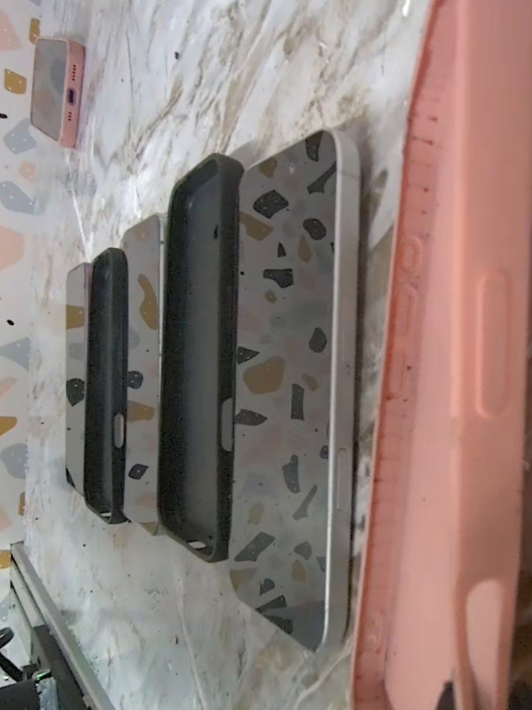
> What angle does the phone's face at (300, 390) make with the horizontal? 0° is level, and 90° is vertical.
9°.
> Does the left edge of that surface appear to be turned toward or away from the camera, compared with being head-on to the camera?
Away.
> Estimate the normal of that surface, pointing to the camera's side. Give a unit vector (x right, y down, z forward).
[-0.83, -0.05, -0.56]
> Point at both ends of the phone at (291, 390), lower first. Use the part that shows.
(292, 652) and (291, 123)
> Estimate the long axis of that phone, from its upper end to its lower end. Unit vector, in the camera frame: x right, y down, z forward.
[-0.01, 1.00, -0.07]
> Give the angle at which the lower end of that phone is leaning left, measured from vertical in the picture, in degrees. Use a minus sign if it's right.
0
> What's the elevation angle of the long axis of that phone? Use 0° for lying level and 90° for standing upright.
1°.
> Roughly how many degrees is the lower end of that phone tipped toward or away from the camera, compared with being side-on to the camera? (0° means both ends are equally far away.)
1° toward.
